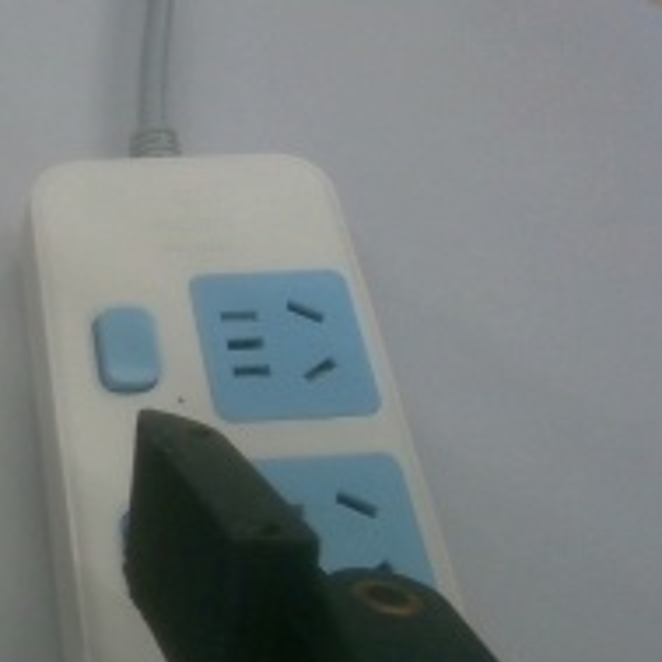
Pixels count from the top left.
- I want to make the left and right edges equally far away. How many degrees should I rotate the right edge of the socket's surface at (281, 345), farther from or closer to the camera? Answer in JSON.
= {"turn": "closer", "degrees": 24}
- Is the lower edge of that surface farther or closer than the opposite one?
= Closer.
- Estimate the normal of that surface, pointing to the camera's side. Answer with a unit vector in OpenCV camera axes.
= x=0.40, y=-0.49, z=-0.77
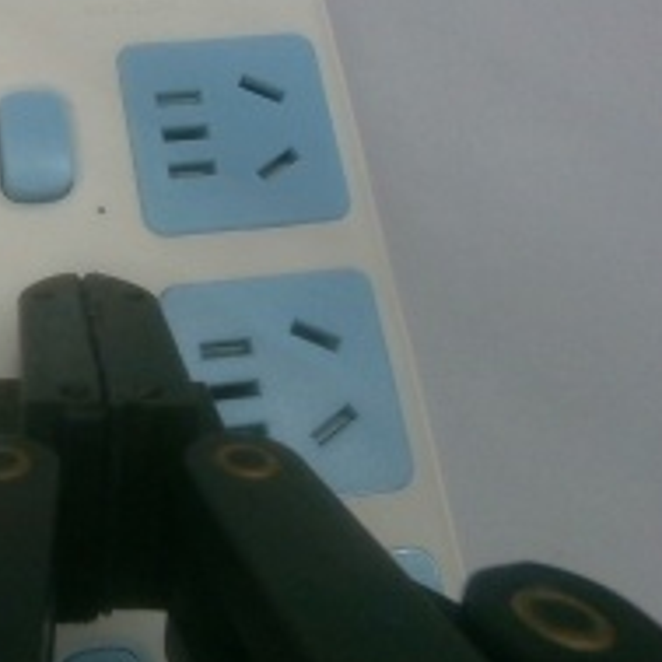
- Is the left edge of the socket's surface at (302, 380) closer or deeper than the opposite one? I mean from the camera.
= Closer.
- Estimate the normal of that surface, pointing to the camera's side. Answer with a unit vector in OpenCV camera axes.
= x=0.40, y=-0.22, z=-0.89
